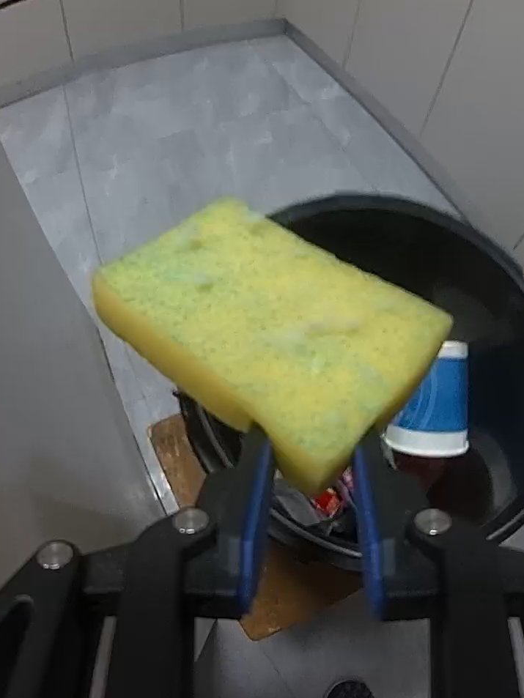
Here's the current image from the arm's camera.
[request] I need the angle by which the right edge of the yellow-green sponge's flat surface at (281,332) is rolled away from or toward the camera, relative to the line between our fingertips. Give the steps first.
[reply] Normal (right, down, forward): x=-0.02, y=-0.57, z=-0.82
Line between the fingertips: x=1.00, y=0.01, z=-0.09
Result: 3 deg away from the camera
